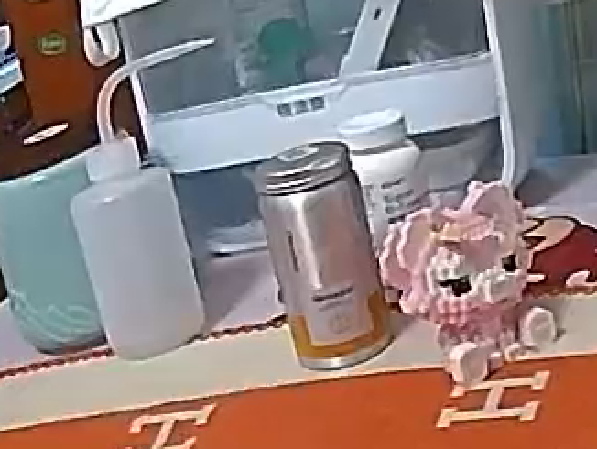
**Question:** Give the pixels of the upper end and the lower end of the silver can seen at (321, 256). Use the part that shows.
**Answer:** (301, 146) and (343, 366)

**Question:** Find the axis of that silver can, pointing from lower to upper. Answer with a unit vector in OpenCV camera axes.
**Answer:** (-0.21, -0.95, -0.24)

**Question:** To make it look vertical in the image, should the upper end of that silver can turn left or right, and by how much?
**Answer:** turn it right by 11°

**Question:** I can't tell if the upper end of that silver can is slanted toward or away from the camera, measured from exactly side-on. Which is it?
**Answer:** toward

